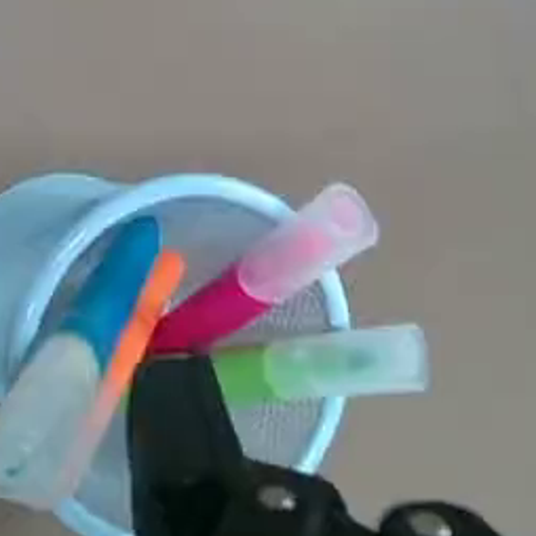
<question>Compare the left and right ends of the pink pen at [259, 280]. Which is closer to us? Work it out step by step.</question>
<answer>Ends: left [153, 354]; right [367, 203]
Axis, right to left (right, down, forward): (-0.68, 0.50, 0.54)
Result: the right end</answer>
